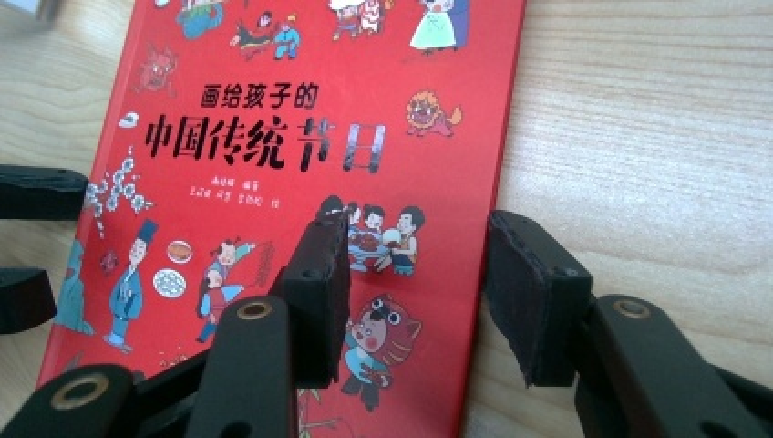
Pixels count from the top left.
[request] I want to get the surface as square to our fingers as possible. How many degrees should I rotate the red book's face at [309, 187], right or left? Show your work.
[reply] Normal (right, down, forward): [-0.36, -0.15, -0.92]
Fingers: [-0.01, -0.31, 0.95]
Result: turn it 24 degrees right
